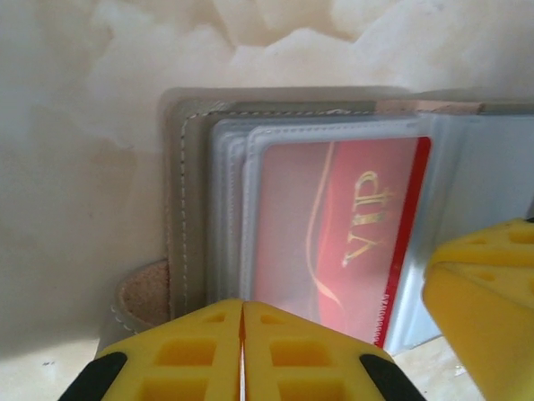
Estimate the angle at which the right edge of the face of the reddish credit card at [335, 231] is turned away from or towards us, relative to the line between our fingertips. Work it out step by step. Normal (right, down, forward): x=0.46, y=0.33, z=-0.82
Line between the fingertips: x=1.00, y=0.00, z=0.07
Result: away from us by 24°
